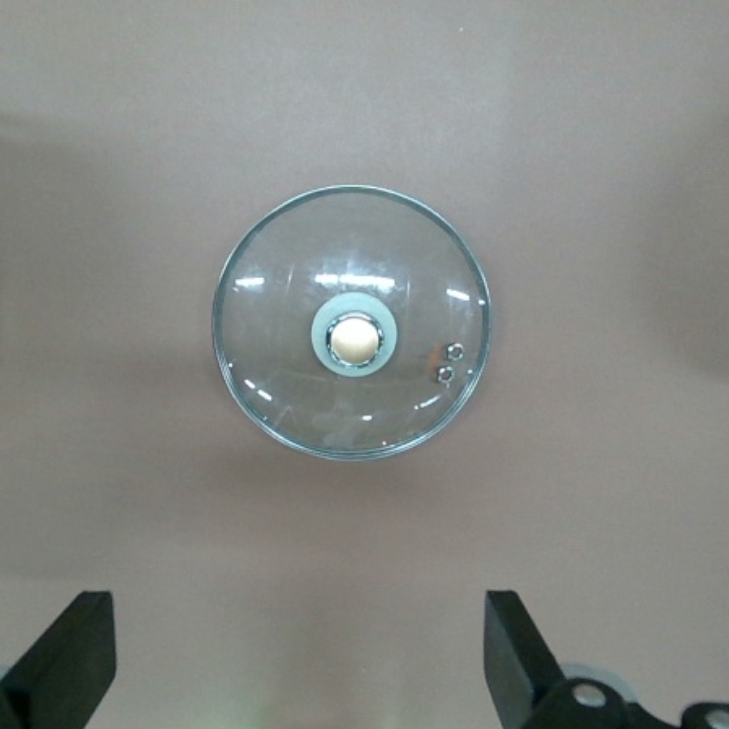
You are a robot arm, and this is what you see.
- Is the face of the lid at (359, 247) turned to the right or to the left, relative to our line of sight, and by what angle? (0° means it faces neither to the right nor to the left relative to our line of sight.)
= 2° right
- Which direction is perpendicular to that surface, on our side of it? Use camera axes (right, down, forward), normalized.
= (0.04, 0.21, -0.98)
